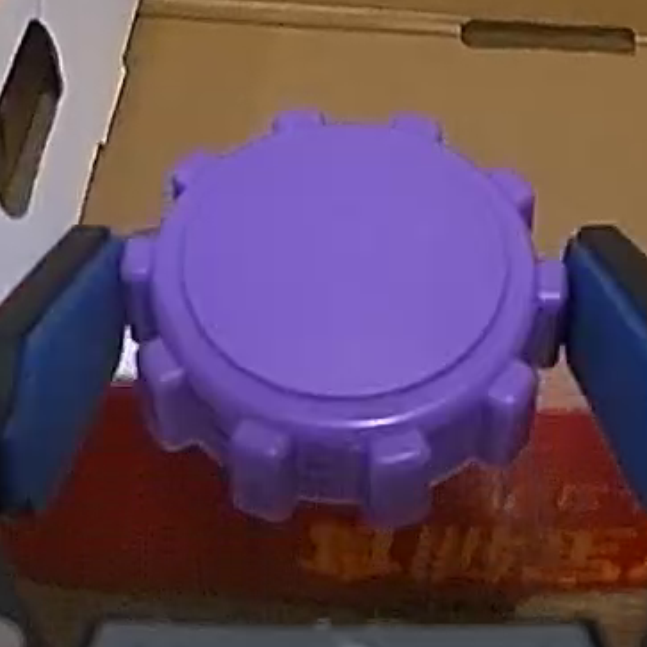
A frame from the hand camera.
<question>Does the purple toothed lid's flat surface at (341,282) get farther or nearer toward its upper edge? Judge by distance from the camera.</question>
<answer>Farther.</answer>
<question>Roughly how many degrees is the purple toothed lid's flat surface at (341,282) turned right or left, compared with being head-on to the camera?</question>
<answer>Left by 3°.</answer>
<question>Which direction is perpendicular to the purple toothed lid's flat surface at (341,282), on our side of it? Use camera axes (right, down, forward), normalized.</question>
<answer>x=-0.05, y=-0.58, z=-0.82</answer>
